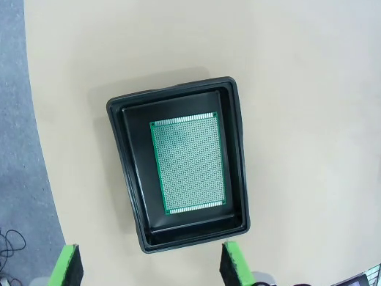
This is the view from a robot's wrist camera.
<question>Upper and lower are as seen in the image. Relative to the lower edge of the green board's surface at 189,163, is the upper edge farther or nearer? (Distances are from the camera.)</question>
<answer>nearer</answer>
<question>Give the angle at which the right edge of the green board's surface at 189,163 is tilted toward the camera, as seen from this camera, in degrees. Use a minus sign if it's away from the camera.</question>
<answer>-9</answer>
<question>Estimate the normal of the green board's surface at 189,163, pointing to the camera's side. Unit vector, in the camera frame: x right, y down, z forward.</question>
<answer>(0.15, 0.22, -0.96)</answer>
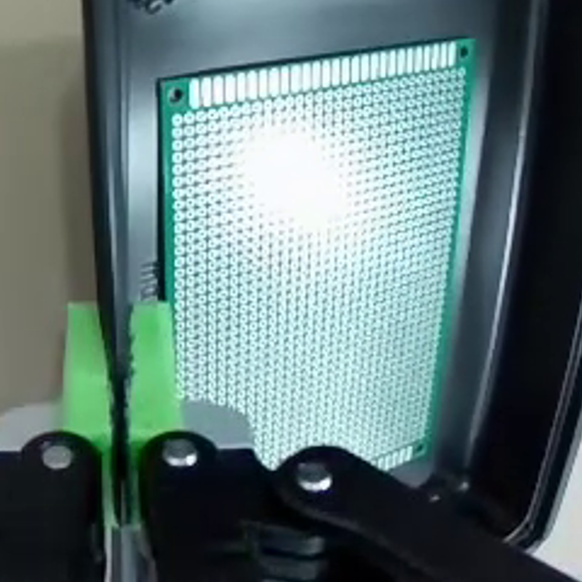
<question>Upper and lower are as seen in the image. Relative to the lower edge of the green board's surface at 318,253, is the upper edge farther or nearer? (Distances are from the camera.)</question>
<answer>nearer</answer>
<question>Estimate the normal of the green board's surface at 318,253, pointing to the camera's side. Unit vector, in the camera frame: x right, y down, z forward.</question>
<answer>(0.48, 0.45, -0.76)</answer>
